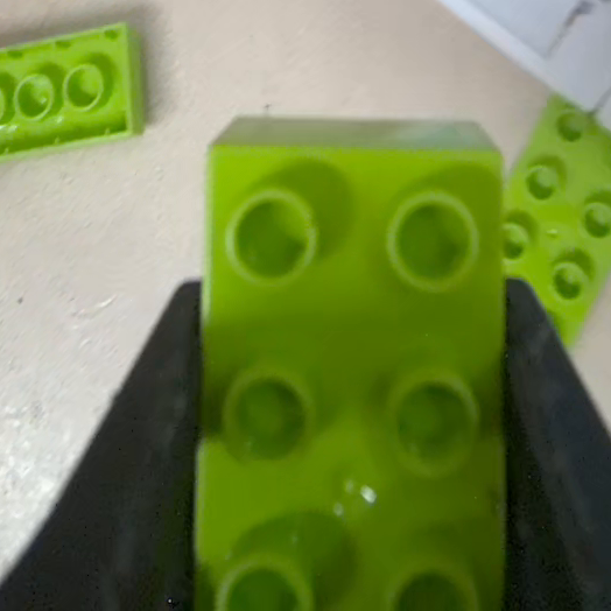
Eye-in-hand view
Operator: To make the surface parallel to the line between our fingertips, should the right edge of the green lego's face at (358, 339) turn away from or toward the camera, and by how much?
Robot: 0°
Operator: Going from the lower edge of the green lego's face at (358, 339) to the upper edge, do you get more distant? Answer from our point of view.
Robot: No
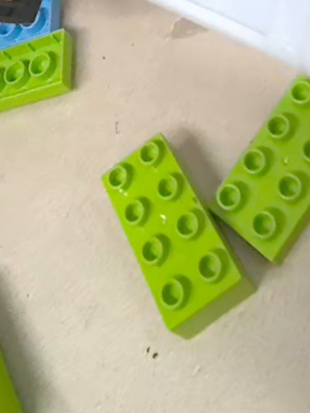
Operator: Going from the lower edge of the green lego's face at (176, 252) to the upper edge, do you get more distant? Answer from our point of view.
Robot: Yes
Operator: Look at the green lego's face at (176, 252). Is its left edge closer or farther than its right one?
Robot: Farther
